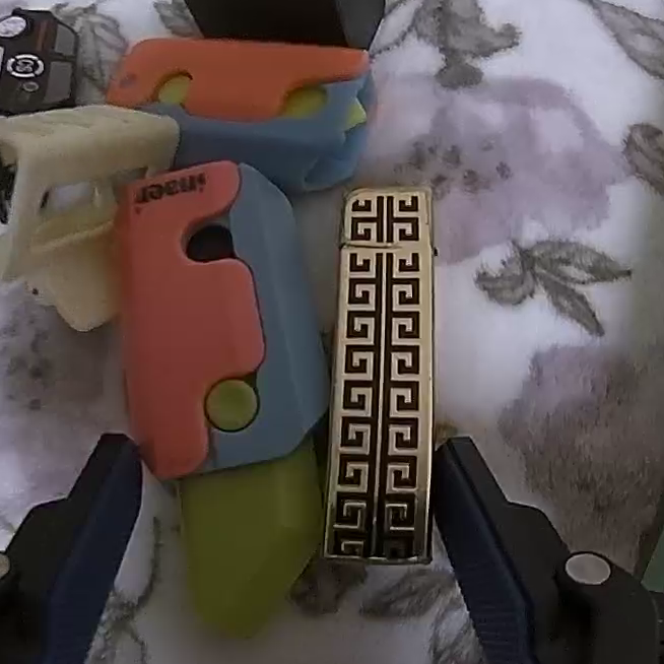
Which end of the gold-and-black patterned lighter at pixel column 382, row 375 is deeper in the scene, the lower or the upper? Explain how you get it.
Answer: Ends: upper column 384, row 188; lower column 375, row 562
Axis, lower to upper (right, down, forward): [0.04, -0.96, 0.28]
Result: upper
